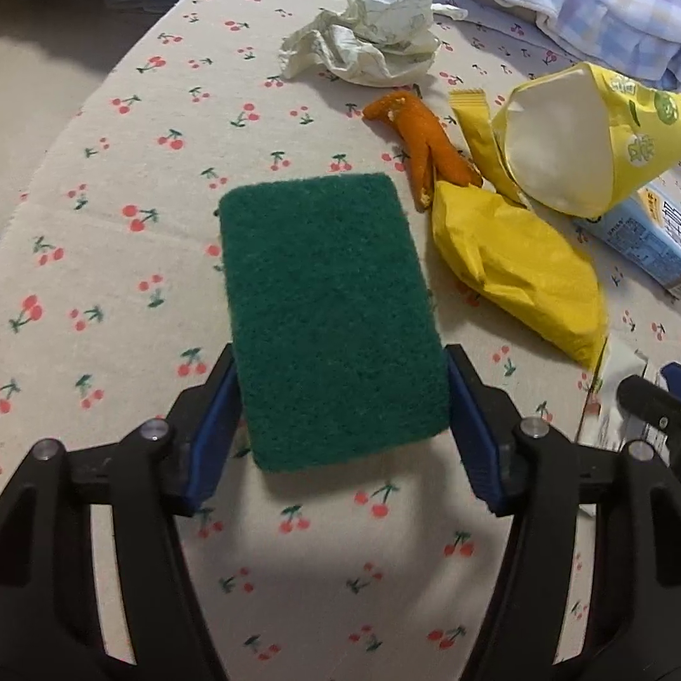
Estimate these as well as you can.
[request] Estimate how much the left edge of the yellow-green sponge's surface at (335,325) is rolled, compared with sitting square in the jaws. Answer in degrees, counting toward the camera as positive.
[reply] 8
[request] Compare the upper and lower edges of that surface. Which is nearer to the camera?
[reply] The lower edge
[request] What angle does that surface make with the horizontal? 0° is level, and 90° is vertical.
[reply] 6°
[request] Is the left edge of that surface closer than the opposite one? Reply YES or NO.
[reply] YES
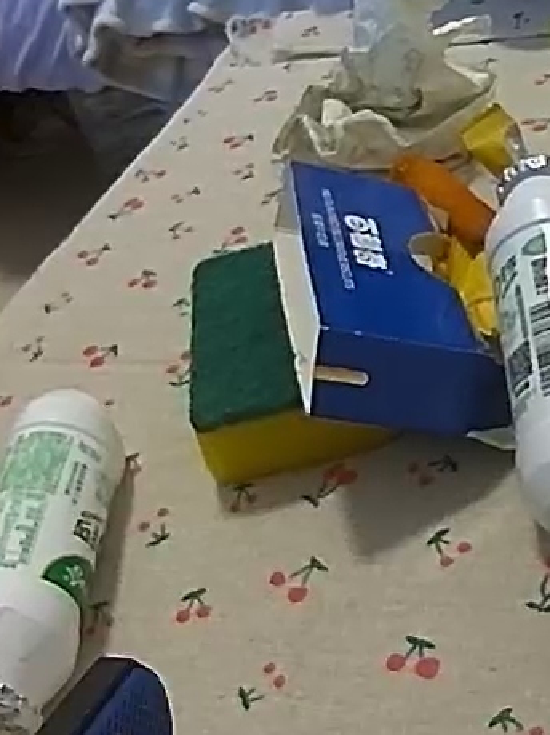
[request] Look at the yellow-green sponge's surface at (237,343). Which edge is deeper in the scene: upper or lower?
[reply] The upper edge
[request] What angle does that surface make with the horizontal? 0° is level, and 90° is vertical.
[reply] 2°
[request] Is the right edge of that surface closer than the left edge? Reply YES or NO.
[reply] YES
